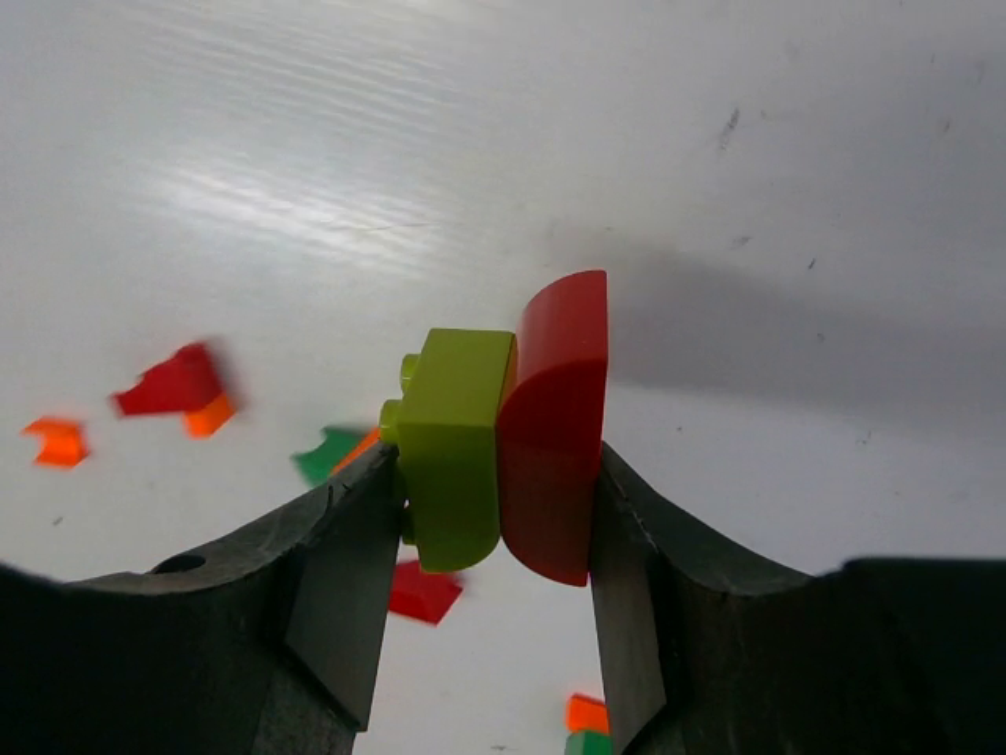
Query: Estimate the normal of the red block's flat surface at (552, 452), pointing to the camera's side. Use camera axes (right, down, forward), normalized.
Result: (-0.07, 0.58, -0.81)
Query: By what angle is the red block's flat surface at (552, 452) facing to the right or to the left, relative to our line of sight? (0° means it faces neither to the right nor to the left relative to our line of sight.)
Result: to the left by 1°
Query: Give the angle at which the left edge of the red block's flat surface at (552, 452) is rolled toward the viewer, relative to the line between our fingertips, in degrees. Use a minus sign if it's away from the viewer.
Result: -3
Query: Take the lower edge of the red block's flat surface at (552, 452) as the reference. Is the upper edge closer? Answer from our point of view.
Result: yes
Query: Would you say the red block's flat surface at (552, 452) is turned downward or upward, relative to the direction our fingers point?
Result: upward
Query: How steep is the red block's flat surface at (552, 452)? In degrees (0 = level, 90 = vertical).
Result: 9°
